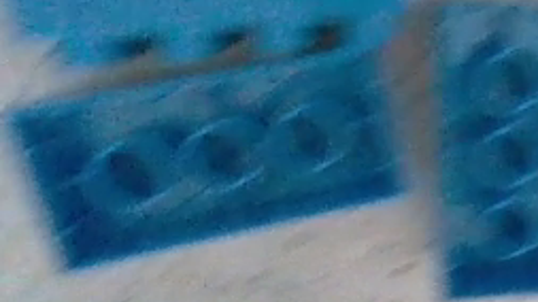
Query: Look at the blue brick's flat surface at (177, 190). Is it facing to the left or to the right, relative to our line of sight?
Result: Left.
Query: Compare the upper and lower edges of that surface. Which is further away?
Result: Lower.
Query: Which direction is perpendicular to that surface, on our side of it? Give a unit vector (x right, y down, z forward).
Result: x=-0.12, y=0.17, z=-0.98
